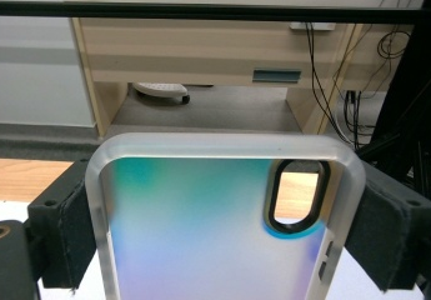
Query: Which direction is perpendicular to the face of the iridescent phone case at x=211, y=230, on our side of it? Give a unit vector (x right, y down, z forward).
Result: x=0.15, y=0.41, z=-0.90
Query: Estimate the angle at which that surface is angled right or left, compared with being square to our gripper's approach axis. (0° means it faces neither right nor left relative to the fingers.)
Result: Right by 4°.
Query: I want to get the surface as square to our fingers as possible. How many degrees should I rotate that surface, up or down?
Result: Turn it up by 7°.
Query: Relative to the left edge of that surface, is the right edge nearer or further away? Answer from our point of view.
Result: Further away.
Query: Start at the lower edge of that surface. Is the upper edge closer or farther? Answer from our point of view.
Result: Closer.
